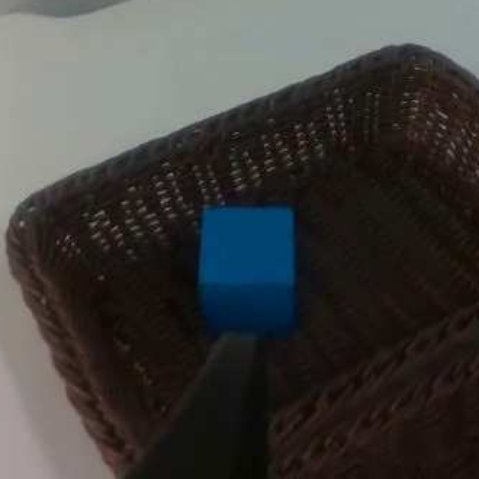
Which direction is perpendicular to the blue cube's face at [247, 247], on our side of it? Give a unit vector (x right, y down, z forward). (-0.03, -0.58, -0.82)
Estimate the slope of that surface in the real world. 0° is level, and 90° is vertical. 1°.
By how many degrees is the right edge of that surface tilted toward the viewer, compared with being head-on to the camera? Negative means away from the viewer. 2
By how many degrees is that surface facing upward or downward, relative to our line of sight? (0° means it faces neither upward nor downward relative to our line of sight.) Upward by 35°.
